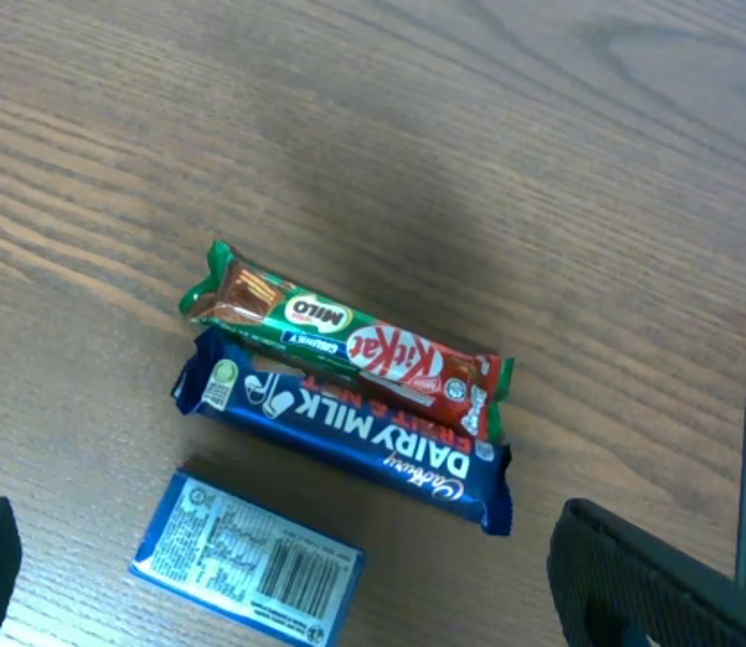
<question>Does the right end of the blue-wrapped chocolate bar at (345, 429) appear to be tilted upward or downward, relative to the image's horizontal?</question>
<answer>down</answer>
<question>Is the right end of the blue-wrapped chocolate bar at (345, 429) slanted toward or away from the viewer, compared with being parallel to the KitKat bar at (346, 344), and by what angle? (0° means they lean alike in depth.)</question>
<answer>1 degree away</answer>
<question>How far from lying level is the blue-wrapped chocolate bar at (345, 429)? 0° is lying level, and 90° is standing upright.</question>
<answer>0 degrees</answer>
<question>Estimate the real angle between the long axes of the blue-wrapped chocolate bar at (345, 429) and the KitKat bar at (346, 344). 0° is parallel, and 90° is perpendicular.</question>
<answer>1 degree</answer>
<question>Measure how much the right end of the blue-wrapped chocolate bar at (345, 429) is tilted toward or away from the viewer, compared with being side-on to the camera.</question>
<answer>11 degrees away</answer>
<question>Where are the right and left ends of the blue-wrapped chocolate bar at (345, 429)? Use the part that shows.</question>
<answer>(520, 501) and (185, 364)</answer>
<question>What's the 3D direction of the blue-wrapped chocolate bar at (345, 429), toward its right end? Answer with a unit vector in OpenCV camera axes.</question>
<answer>(0.91, 0.38, 0.15)</answer>
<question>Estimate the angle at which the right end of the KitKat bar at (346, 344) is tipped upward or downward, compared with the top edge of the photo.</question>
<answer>24 degrees down</answer>
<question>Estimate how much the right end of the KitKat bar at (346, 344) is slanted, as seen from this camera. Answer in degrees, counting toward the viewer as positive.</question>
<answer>-7</answer>
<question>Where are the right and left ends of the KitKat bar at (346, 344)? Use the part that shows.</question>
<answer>(511, 416) and (191, 277)</answer>
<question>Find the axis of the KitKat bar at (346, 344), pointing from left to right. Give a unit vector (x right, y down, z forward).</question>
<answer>(0.91, 0.40, 0.13)</answer>
